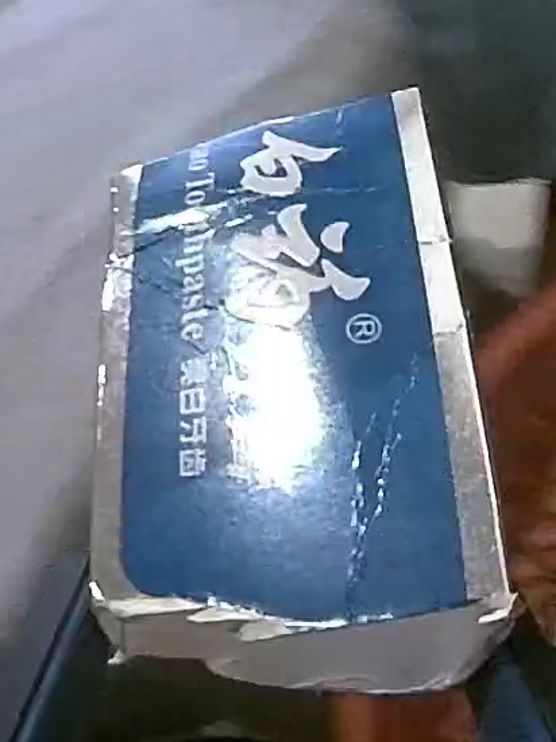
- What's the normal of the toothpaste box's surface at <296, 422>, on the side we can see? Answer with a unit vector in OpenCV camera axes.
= [-0.24, -0.46, -0.86]
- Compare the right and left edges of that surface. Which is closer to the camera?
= right
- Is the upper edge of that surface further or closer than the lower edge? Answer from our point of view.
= further
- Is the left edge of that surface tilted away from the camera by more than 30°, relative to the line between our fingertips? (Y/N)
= N
